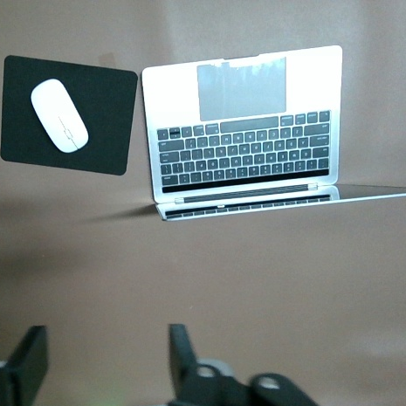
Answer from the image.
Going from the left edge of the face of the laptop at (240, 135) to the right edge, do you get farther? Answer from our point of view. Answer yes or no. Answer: Yes.
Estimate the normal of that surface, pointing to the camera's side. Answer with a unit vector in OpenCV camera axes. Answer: [0.21, 0.21, -0.96]
